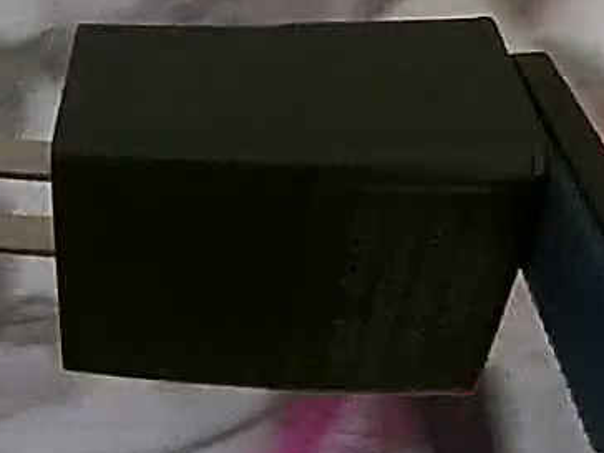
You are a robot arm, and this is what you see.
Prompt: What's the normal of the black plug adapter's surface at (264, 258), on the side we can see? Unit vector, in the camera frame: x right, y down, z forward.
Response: [-0.02, 0.57, -0.82]

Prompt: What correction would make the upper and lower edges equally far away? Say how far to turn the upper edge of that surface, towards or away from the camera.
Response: turn it away from the camera by 36 degrees

